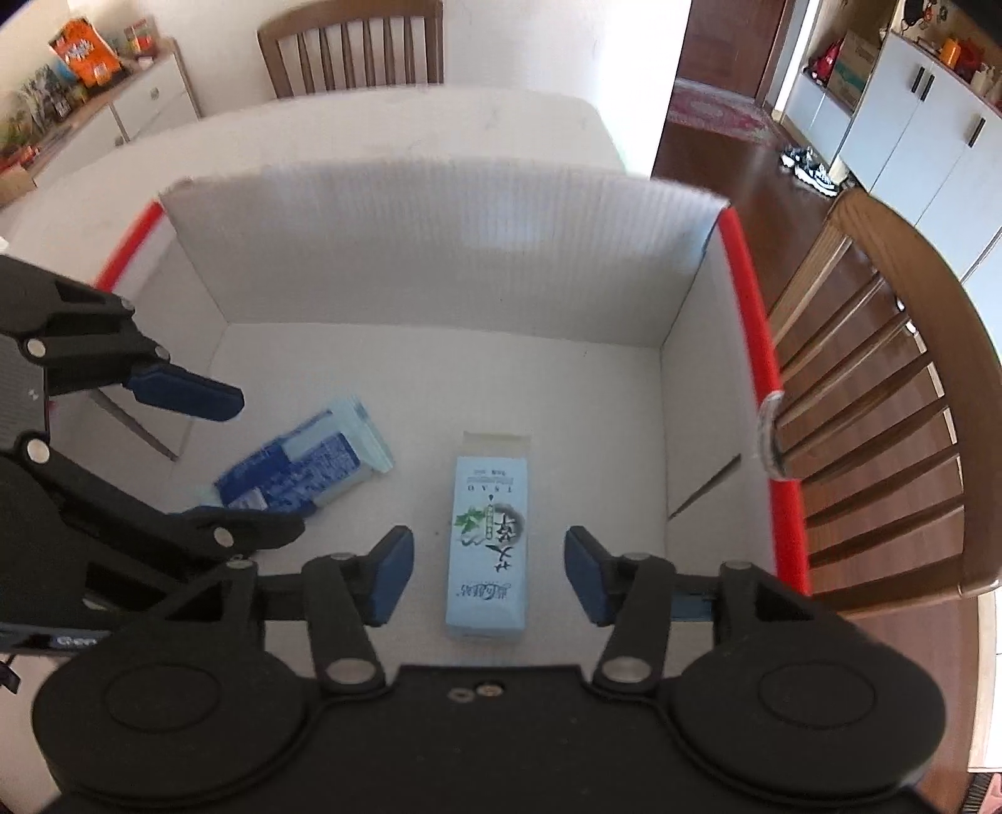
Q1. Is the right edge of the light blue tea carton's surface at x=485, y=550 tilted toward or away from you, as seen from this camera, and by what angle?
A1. 0 degrees.

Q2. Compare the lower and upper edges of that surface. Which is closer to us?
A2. Lower.

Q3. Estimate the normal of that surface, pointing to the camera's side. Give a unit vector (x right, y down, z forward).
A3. x=0.03, y=-0.49, z=-0.87

